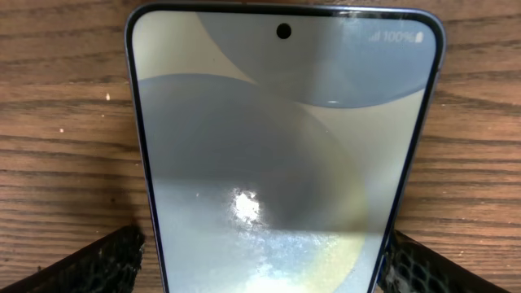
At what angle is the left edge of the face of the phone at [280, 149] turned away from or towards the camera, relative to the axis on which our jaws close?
0°

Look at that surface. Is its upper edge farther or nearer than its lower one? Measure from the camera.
nearer

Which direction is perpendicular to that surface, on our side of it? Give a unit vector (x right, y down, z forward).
x=-0.01, y=0.38, z=-0.92

